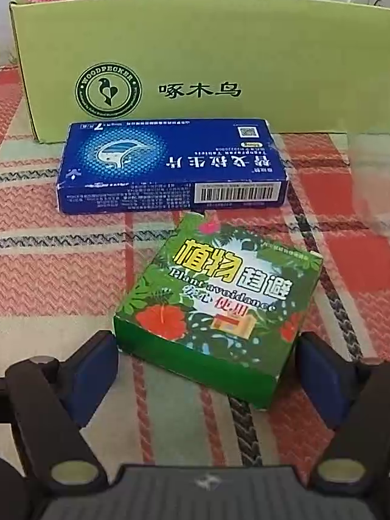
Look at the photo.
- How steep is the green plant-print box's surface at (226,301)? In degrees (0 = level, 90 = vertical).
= 1 deg.
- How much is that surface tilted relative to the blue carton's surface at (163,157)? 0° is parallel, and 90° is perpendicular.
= 1 deg.
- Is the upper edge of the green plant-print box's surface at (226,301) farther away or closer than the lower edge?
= Farther away.
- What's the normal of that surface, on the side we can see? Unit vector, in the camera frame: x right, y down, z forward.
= (0.03, -0.65, -0.76)
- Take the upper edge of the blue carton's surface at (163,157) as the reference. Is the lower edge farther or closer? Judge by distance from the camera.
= Closer.
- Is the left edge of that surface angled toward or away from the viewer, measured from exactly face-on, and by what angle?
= 0 deg.
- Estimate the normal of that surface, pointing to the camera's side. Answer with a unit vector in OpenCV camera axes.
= (0.04, -0.64, -0.77)
